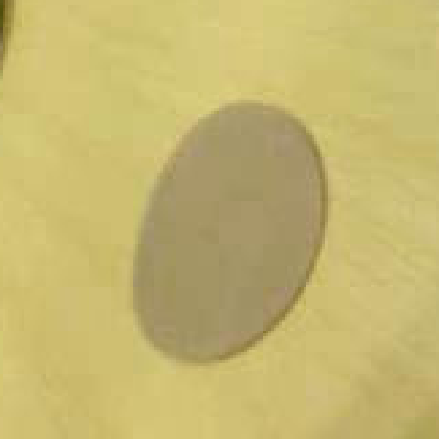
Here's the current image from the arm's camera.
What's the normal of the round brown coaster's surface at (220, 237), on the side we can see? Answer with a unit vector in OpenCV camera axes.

[-0.74, -0.18, -0.65]

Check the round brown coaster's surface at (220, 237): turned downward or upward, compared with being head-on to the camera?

up

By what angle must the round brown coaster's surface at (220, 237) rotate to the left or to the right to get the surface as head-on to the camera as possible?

turn it 49° right

